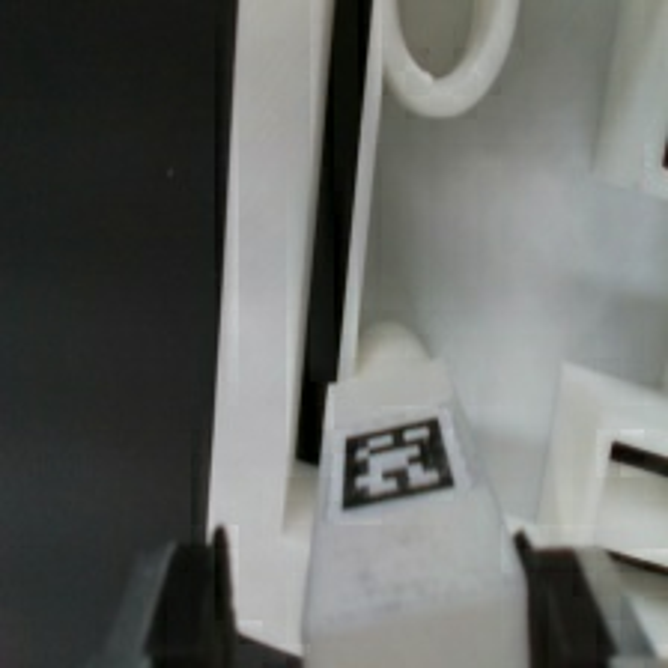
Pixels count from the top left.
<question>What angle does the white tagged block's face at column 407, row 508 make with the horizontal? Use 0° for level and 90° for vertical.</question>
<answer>90 degrees</answer>
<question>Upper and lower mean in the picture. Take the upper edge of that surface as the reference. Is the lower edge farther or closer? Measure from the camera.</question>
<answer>Closer</answer>
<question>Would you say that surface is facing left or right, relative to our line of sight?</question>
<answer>Left</answer>
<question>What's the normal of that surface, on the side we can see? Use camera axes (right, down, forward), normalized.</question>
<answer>(-0.12, -0.96, -0.23)</answer>
